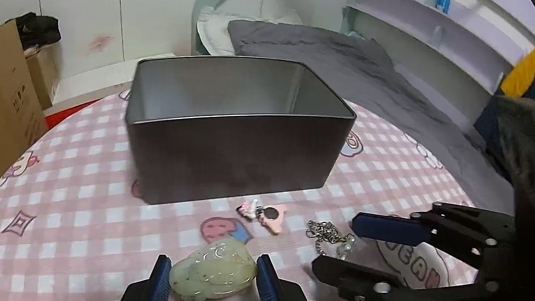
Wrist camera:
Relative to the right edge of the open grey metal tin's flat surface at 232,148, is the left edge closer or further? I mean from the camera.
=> Closer.
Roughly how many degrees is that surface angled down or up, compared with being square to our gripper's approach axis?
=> Down by 37 deg.
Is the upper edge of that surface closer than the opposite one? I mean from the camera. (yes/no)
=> Yes.
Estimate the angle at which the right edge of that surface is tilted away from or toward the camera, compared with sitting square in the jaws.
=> Away from the camera by 9 deg.
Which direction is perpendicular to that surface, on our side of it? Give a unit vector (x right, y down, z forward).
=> [0.30, 0.66, -0.69]
